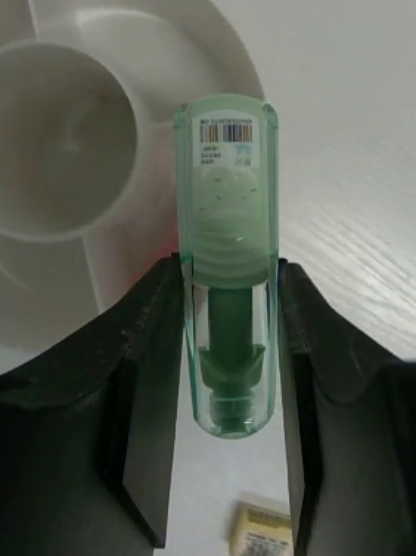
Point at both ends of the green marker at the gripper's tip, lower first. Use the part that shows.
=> (232, 437) and (226, 94)
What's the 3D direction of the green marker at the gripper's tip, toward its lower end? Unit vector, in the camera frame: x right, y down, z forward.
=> x=0.03, y=0.97, z=0.25
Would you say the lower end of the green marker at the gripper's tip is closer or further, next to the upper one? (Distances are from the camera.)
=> Further.
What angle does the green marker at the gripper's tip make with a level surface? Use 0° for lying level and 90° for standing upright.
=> 8 degrees.
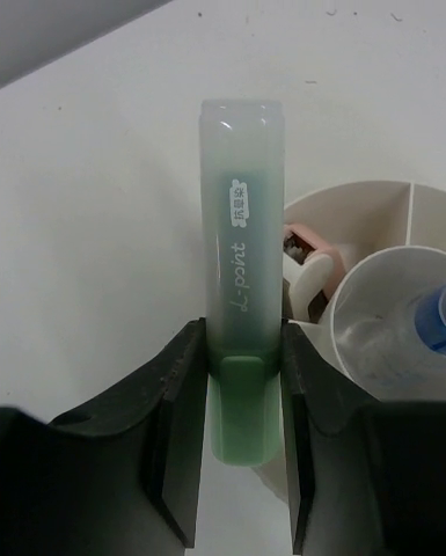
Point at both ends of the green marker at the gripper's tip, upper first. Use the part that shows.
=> (246, 100) and (242, 466)
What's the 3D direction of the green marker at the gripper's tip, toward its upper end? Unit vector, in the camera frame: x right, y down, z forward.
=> x=0.00, y=-0.96, z=-0.28
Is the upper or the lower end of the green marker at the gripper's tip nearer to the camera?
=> Upper.
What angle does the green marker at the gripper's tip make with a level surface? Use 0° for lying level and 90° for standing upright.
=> 37 degrees.
